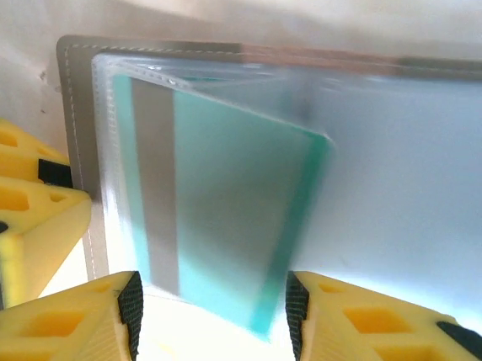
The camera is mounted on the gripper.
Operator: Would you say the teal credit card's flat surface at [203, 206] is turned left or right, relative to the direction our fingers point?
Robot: left
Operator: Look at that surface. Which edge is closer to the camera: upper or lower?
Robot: upper
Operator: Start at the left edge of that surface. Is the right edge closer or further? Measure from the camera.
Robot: closer
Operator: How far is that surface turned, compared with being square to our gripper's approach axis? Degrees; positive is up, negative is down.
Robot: 7
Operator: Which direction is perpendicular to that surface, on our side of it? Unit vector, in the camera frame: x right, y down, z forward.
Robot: (-0.25, 0.36, -0.90)
